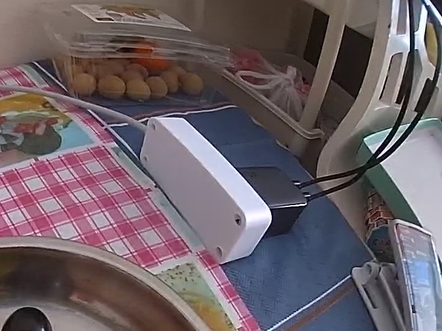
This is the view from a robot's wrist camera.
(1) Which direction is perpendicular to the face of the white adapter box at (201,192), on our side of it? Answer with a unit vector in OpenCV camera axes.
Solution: x=-0.69, y=0.07, z=-0.72
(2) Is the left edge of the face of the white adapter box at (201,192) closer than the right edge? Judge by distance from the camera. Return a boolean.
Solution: False
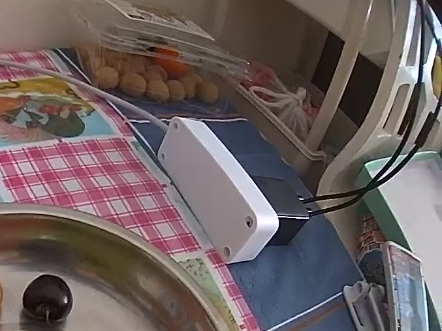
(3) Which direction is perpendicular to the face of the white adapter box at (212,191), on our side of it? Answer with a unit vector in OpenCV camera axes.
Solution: x=-0.67, y=-0.04, z=-0.74
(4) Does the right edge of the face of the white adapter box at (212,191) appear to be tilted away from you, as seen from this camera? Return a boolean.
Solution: False
